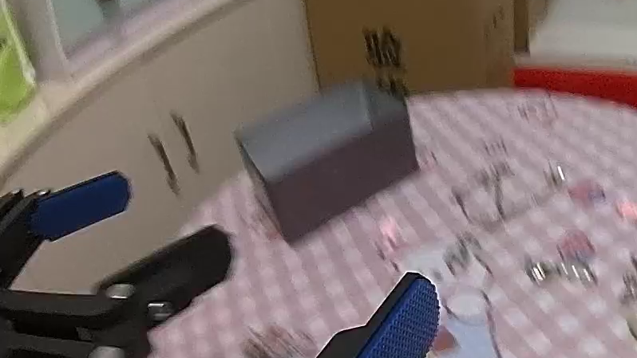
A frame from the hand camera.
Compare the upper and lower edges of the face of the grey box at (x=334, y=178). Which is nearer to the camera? Upper.
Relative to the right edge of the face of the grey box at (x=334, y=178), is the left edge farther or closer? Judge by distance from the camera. Closer.
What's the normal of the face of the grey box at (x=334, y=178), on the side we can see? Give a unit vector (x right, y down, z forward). x=0.41, y=0.40, z=-0.82
